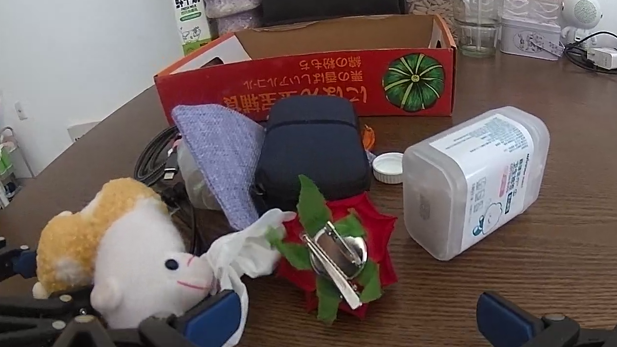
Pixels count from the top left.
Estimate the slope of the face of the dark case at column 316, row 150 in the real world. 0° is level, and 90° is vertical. 12°
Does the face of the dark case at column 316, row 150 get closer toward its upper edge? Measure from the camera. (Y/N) N
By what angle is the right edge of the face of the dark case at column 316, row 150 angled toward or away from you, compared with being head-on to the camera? away from me by 5°
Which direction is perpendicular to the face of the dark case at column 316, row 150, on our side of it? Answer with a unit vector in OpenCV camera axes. x=0.03, y=-0.79, z=-0.61
